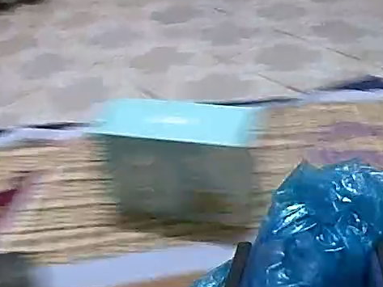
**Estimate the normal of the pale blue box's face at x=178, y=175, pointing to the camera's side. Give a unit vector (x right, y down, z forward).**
x=-0.30, y=0.50, z=-0.81

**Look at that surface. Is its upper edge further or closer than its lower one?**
Closer.

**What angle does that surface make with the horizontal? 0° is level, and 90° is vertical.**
85°.

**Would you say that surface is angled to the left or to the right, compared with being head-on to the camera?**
To the left.

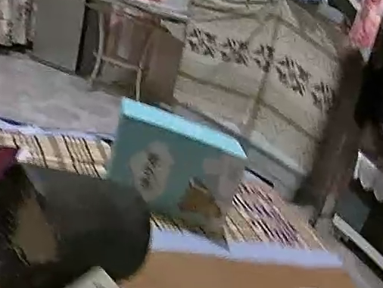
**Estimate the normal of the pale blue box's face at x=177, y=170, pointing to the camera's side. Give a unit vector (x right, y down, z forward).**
x=0.13, y=0.27, z=-0.95

